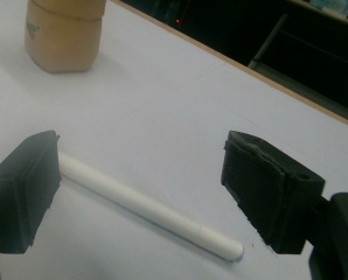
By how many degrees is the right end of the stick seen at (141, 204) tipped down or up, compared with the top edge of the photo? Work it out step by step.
Ends: right (242, 256); left (54, 159)
Result: Down by 27°.

